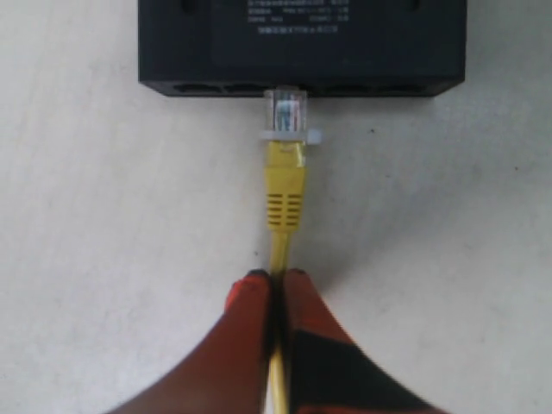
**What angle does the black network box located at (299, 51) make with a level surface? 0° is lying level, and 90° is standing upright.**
1°

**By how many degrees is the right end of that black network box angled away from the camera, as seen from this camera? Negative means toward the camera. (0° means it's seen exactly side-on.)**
0

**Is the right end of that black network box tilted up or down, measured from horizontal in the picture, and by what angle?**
2° down

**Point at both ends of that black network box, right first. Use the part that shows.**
(467, 57) and (136, 44)

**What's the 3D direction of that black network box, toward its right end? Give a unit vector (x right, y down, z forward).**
x=1.00, y=0.06, z=-0.04

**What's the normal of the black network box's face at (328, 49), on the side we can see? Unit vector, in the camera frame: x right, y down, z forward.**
x=-0.06, y=0.14, z=-0.99

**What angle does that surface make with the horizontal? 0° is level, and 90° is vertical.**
3°

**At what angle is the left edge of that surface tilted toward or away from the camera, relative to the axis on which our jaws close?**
4° away from the camera

